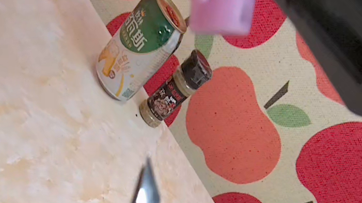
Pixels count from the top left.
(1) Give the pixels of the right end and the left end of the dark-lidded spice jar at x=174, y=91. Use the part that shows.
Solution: x=206, y=59 and x=144, y=121
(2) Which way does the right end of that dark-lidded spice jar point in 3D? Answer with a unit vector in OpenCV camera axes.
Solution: [0.73, -0.59, -0.34]
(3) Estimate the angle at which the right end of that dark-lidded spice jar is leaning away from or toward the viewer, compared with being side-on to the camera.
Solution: 20° toward the viewer.
